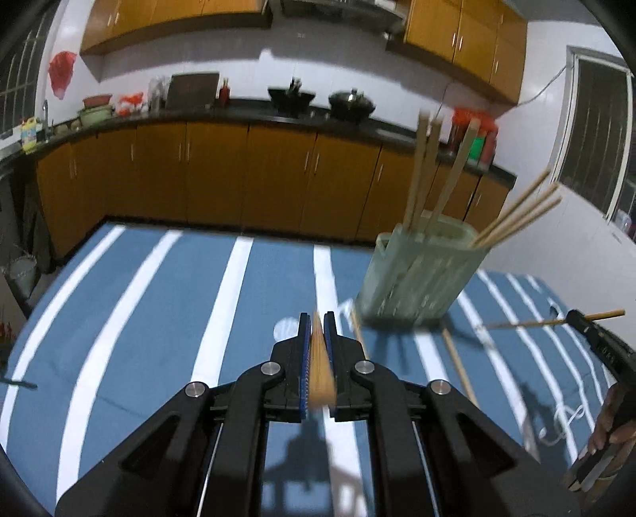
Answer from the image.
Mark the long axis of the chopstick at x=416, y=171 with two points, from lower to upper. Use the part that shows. x=405, y=229 and x=424, y=112
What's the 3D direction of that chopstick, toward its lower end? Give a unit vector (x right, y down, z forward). [0.14, 0.55, 0.83]
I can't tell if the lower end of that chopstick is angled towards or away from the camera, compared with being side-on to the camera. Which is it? Away from the camera
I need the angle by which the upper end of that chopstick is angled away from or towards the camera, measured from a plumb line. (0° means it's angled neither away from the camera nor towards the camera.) Towards the camera by 27 deg
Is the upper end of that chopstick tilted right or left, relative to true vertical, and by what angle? Left by 9 deg
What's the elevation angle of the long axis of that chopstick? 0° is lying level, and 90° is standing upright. 62 deg
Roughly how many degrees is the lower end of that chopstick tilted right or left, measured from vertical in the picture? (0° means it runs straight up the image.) Left by 9 deg
